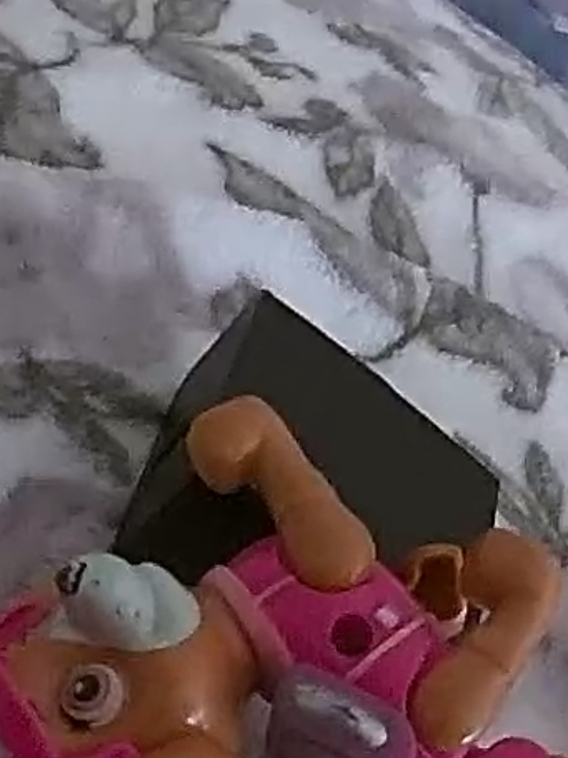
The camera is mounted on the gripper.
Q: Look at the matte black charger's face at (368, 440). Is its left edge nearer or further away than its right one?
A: Nearer.
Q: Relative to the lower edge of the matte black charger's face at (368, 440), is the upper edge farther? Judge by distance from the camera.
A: Yes.
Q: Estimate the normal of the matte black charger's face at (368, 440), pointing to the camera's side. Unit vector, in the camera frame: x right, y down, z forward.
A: (0.58, -0.52, -0.63)
